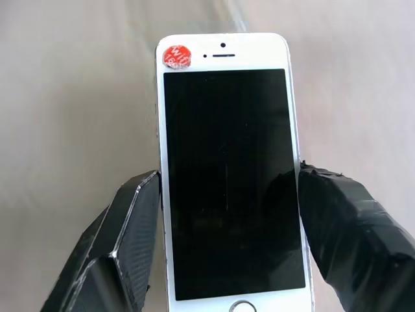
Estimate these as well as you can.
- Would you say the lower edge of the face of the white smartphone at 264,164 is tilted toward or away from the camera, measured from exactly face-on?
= Toward
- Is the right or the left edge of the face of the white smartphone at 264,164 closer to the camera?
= Left
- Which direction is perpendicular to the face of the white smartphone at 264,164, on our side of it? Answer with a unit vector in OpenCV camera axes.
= x=0.08, y=-0.18, z=-0.98
